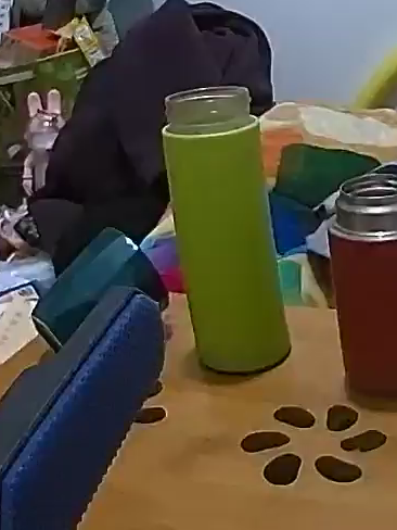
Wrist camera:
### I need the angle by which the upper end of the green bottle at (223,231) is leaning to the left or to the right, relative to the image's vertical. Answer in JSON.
{"direction": "left", "degrees": 8}

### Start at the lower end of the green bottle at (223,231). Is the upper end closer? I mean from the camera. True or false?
true

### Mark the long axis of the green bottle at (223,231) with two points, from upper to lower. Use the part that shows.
(206,87) and (247,373)

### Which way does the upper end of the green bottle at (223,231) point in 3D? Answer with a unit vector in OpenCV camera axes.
(-0.14, -0.92, -0.36)

